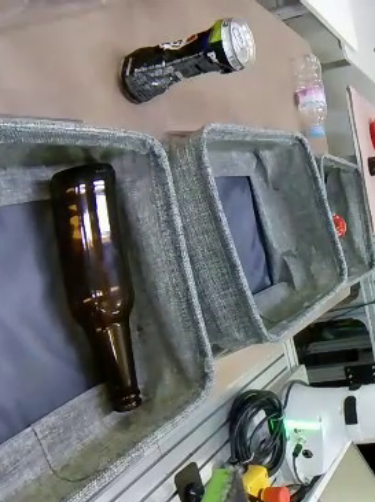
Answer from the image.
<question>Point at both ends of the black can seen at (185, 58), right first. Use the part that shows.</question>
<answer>(252, 37) and (119, 83)</answer>
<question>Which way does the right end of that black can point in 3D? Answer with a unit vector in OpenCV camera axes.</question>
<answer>[0.85, -0.15, -0.51]</answer>
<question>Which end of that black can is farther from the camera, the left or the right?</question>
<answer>The left end.</answer>
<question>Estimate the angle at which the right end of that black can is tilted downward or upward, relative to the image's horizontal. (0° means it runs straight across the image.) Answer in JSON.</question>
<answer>{"direction": "up", "degrees": 19}</answer>
